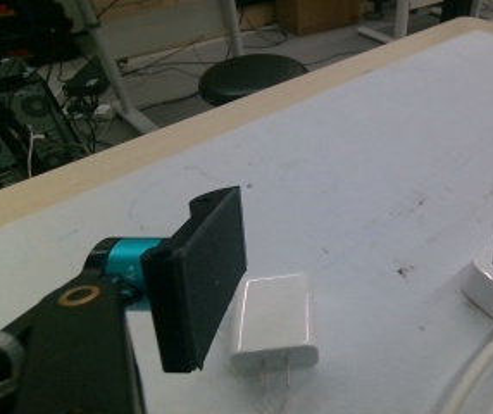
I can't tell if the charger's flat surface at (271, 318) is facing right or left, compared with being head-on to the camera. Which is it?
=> left
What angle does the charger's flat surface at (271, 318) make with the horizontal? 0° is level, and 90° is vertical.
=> 1 deg
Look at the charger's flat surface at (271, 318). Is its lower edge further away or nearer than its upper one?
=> nearer
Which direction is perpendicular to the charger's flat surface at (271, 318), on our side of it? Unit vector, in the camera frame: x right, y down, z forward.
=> x=-0.15, y=-0.73, z=-0.67
